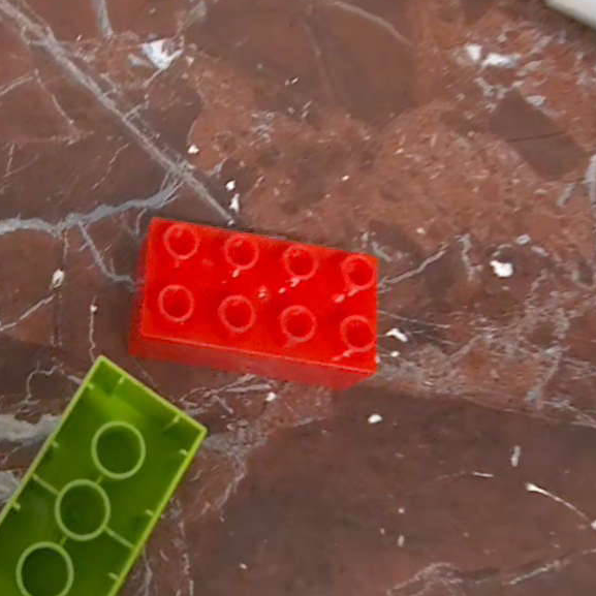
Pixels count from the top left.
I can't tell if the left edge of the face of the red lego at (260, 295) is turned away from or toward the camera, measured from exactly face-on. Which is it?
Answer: Toward
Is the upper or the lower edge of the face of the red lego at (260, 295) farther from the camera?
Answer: Upper
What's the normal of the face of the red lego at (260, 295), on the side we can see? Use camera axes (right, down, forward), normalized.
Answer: [0.39, -0.33, -0.86]
